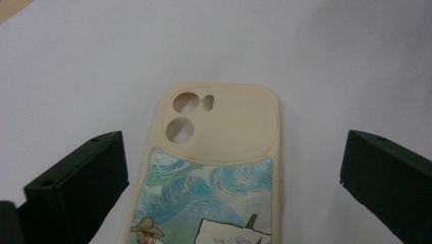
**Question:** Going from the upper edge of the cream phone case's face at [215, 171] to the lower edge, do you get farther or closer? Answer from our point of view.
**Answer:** closer

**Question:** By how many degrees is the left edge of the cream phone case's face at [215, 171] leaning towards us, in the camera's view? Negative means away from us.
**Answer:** -4

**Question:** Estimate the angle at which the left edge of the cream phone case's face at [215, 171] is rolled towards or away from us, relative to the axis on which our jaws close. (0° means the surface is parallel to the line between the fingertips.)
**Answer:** away by 4 degrees

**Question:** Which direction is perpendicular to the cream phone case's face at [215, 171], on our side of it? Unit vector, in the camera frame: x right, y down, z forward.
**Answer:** [-0.07, -0.48, -0.87]

